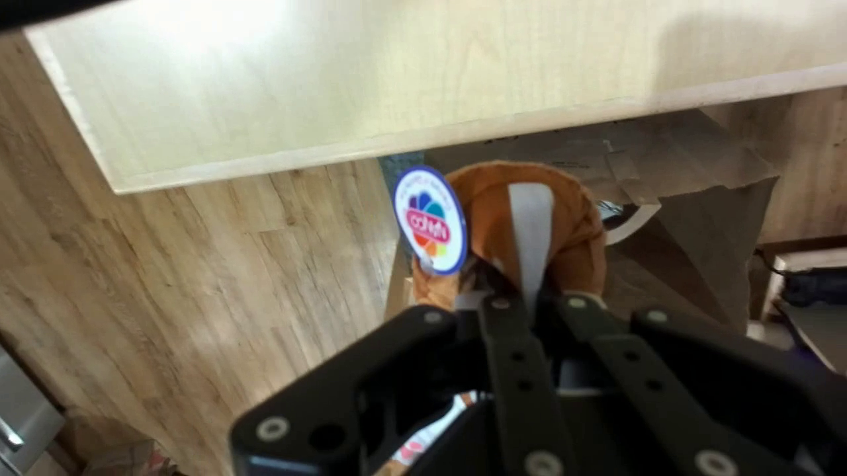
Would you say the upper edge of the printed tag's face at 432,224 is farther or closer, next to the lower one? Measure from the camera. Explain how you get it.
Normal (right, down, forward): [-0.74, 0.24, -0.63]
Result: closer

